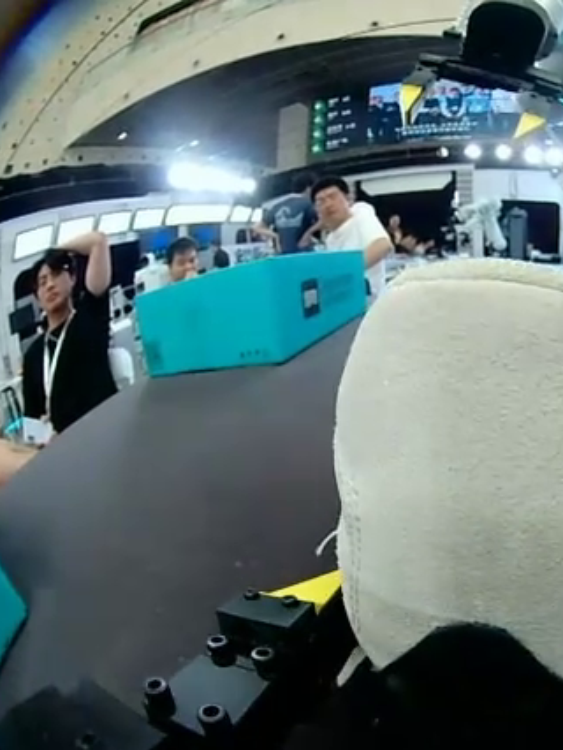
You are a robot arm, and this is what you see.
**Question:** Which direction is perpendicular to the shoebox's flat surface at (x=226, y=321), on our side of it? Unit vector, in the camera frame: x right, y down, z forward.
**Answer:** (-0.48, 0.35, -0.80)

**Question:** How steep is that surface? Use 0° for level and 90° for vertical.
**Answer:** 89°

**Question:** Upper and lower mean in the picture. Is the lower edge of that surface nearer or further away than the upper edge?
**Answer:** further away

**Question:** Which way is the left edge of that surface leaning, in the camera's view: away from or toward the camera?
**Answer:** away

